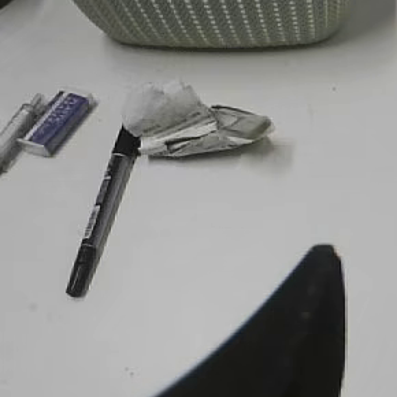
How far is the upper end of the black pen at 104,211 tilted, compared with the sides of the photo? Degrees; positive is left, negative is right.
-20

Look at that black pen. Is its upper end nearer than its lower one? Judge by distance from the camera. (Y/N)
N

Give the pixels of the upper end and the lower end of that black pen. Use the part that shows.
133,130 and 73,297

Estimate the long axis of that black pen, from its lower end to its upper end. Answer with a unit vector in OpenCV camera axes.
(0.20, -0.83, 0.52)

